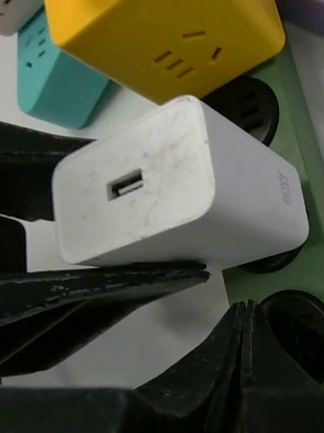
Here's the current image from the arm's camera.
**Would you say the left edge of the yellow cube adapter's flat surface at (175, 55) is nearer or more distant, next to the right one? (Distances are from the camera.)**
nearer

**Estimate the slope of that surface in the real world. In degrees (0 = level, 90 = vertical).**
89 degrees

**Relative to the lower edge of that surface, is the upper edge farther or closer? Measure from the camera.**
closer

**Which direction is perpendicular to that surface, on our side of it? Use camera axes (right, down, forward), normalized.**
[0.17, 0.92, -0.34]

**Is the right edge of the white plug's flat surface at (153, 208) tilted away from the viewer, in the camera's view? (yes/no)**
no

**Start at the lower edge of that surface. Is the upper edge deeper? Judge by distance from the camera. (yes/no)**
yes

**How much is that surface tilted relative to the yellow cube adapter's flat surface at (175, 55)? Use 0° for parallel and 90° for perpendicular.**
89 degrees

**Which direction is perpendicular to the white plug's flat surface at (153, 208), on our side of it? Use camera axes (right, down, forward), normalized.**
[-0.62, -0.15, -0.77]

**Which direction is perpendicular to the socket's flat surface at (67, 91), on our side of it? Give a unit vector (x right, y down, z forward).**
[0.32, 0.69, -0.65]

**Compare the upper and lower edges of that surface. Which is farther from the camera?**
lower

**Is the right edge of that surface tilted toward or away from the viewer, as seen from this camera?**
away

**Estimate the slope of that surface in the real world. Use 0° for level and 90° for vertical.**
78 degrees

